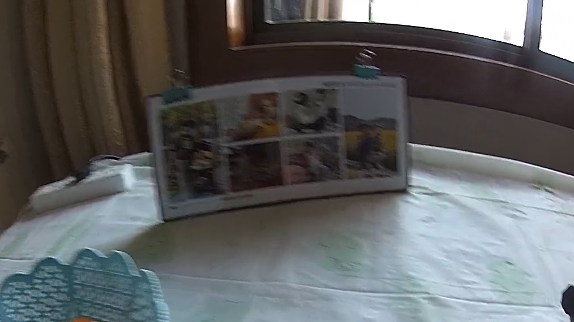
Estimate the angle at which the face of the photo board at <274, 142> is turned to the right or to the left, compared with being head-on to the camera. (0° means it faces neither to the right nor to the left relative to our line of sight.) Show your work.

Normal (right, down, forward): [0.11, 0.03, -0.99]
Result: right by 4°

